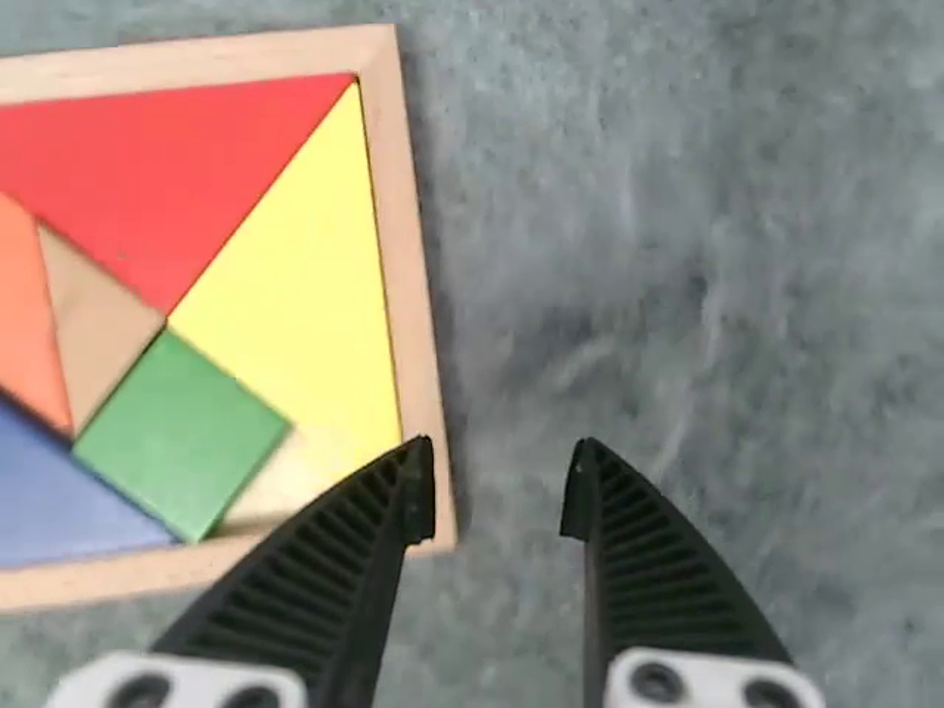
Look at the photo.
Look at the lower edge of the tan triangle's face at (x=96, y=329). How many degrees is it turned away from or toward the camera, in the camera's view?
3 deg away from the camera
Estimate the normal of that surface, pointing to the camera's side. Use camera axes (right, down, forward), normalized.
x=0.03, y=0.08, z=-1.00
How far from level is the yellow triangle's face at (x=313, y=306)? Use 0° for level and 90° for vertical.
1 deg
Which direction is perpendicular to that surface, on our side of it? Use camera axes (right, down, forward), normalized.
x=0.05, y=0.05, z=-1.00
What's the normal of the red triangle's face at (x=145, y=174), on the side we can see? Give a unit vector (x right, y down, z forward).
x=0.05, y=0.05, z=-1.00
